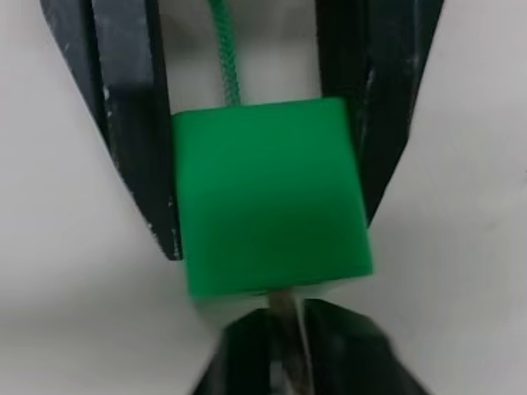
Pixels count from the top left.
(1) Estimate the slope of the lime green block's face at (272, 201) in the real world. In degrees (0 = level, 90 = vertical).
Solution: 4°
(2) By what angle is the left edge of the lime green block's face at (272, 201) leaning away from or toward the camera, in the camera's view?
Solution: Toward by 5°
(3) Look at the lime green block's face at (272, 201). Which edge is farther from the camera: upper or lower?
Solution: Upper
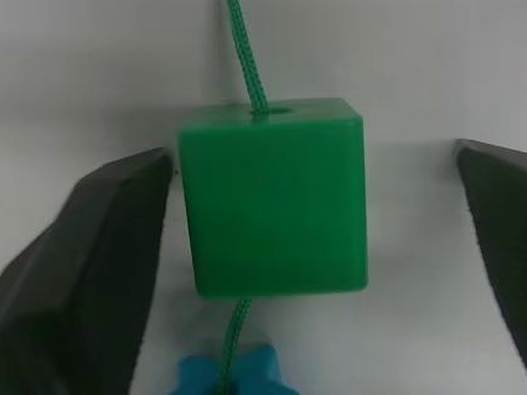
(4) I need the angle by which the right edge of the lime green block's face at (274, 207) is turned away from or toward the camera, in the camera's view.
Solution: 0°
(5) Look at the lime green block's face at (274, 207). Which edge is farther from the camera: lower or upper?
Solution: Lower
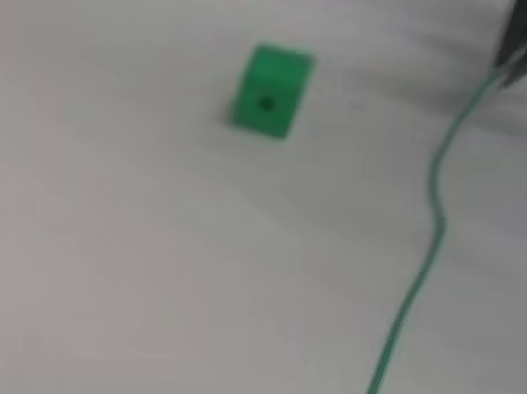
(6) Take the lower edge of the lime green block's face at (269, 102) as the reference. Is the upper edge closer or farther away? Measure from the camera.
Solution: Closer
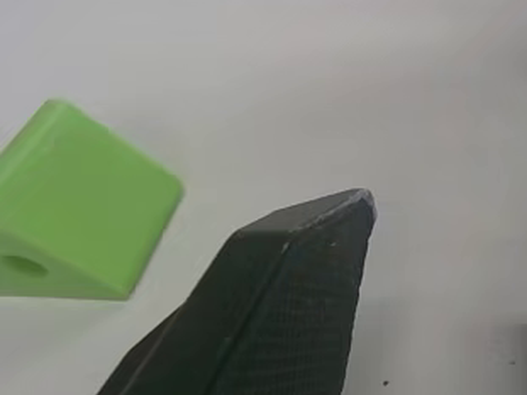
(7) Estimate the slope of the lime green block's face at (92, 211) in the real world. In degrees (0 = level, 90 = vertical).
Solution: 63°
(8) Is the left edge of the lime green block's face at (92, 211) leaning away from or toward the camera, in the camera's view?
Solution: Toward
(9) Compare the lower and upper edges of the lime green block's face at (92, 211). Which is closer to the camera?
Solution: Lower
